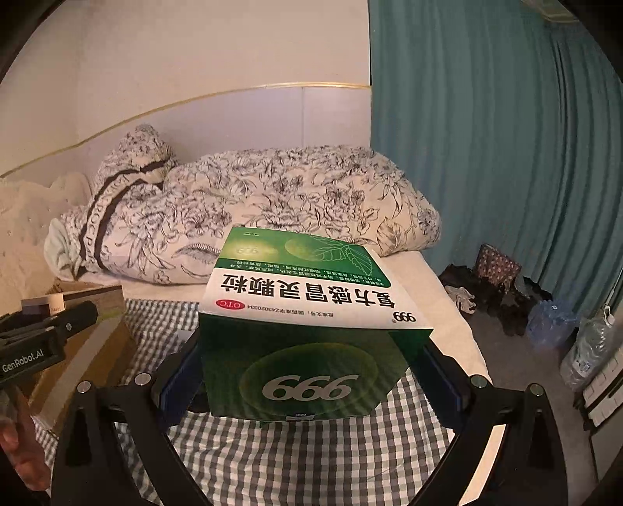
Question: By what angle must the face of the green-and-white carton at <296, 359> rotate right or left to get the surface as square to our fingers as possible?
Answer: turn it 8° left

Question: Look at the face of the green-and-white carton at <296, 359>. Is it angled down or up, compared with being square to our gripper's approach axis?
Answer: down

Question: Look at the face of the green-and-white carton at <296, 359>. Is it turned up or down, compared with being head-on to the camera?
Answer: down

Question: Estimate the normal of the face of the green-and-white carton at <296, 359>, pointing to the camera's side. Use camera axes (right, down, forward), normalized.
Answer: (0.14, 0.42, -0.90)

